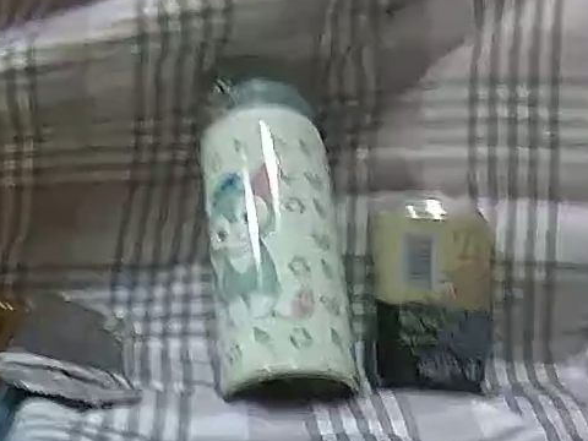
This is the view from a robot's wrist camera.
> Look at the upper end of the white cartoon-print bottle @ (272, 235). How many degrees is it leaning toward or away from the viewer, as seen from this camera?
away from the viewer by 32 degrees
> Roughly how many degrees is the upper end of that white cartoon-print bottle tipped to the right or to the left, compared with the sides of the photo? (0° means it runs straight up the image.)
to the left by 6 degrees
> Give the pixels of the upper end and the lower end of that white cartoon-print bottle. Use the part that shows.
(253, 77) and (286, 394)
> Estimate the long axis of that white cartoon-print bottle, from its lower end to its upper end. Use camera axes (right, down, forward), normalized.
x=-0.08, y=-0.84, z=0.53
